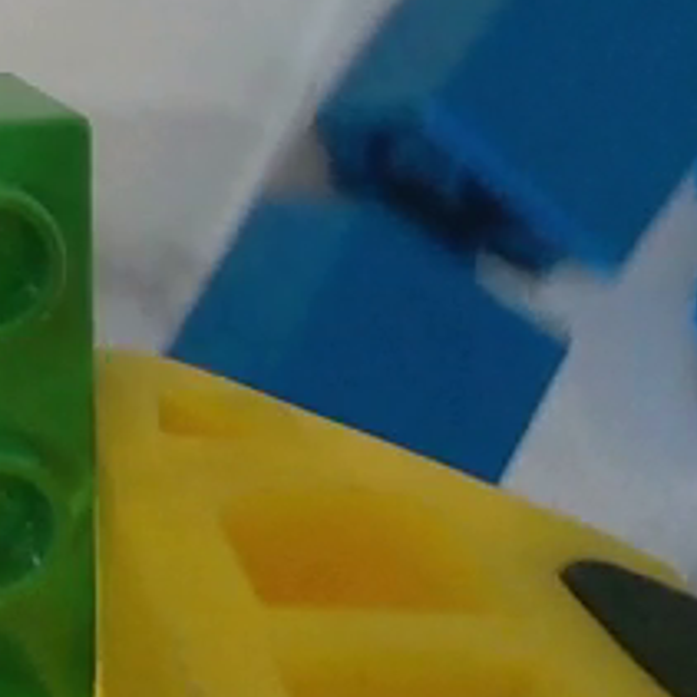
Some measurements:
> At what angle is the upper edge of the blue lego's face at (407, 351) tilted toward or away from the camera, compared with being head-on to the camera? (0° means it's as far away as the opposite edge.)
Toward by 5°.
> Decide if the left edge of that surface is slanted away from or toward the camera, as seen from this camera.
Toward.
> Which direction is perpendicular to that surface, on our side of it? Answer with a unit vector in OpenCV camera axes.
x=0.46, y=0.08, z=-0.89
